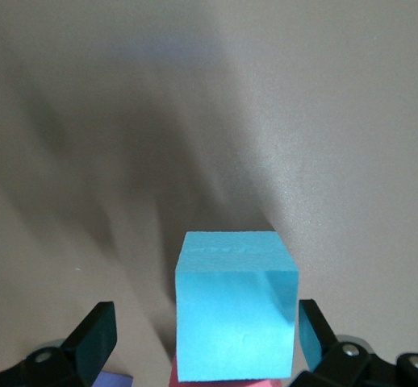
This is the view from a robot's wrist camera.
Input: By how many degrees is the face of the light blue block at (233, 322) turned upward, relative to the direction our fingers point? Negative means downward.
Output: -5
